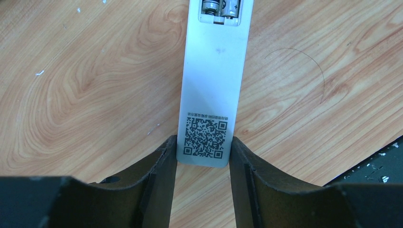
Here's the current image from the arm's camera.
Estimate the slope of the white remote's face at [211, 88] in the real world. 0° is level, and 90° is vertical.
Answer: 2°
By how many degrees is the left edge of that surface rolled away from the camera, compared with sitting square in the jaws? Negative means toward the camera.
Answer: 2
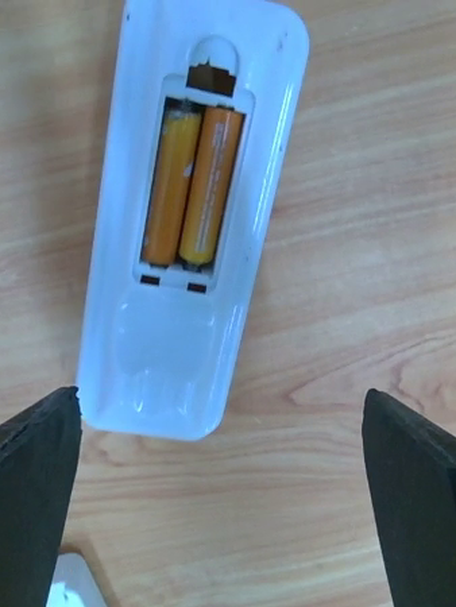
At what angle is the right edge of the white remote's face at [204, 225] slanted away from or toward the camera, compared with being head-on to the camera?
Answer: away by 5°
